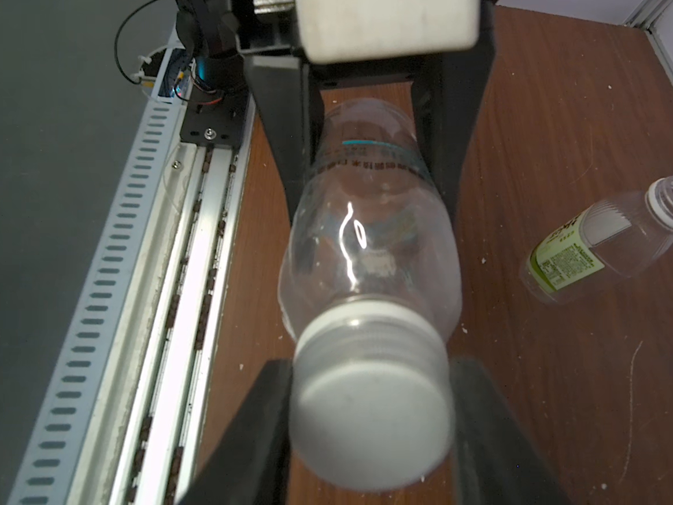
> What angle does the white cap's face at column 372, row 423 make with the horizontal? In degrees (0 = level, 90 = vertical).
48 degrees
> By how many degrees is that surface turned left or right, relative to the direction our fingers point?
left by 1 degree
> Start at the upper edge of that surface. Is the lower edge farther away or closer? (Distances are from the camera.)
farther away
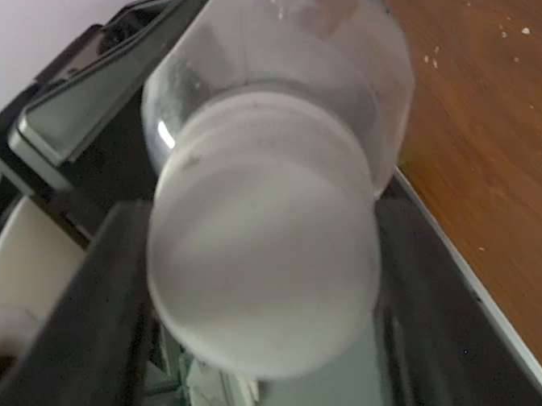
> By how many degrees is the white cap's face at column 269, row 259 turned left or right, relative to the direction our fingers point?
left by 3 degrees
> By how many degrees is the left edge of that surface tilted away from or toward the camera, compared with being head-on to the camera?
0 degrees
